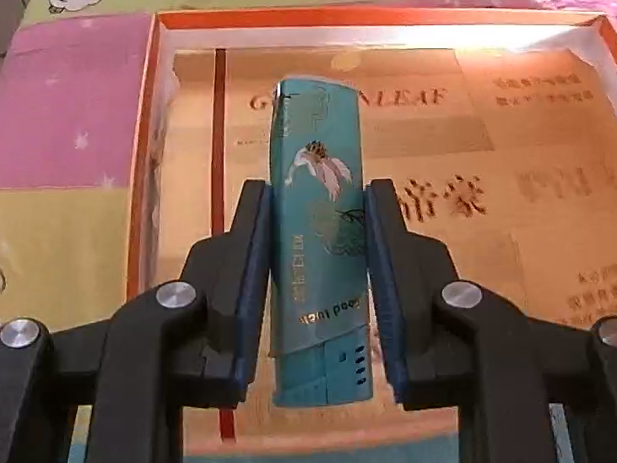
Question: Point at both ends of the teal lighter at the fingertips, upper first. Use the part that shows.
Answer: [314, 77] and [321, 406]

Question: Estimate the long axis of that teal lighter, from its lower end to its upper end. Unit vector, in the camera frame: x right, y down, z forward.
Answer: [-0.02, -0.98, 0.20]

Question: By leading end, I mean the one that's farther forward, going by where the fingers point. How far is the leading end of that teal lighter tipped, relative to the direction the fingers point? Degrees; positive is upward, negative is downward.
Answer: 45

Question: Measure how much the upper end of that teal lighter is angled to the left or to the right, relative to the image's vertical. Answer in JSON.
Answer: {"direction": "left", "degrees": 1}

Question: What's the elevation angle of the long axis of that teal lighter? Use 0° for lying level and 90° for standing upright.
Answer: 11°

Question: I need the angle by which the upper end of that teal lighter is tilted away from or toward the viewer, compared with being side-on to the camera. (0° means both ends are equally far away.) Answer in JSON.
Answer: {"direction": "away", "degrees": 11}

